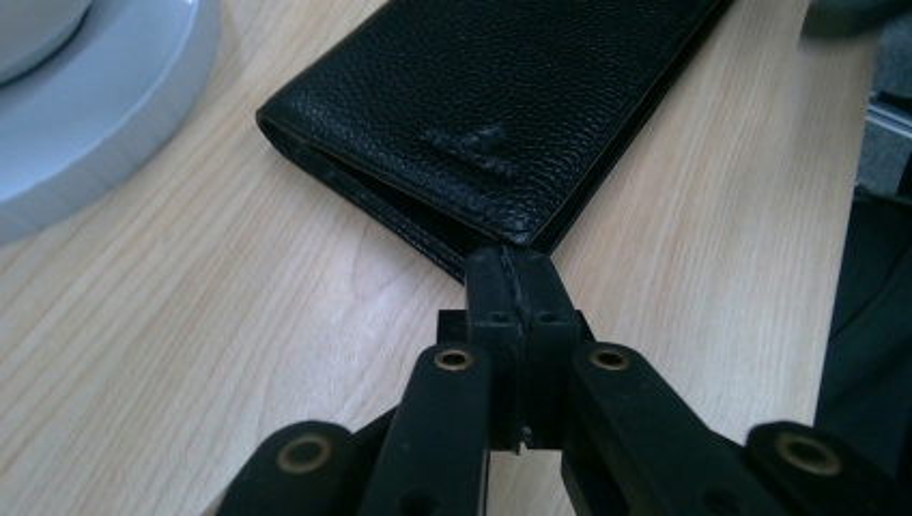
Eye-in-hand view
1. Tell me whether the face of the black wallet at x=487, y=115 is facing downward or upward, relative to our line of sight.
Upward.
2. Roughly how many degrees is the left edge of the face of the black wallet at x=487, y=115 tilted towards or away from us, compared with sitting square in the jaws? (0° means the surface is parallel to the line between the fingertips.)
Towards us by 3 degrees.
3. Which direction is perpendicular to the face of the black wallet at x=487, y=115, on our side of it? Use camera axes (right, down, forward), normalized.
x=0.05, y=-0.42, z=-0.91
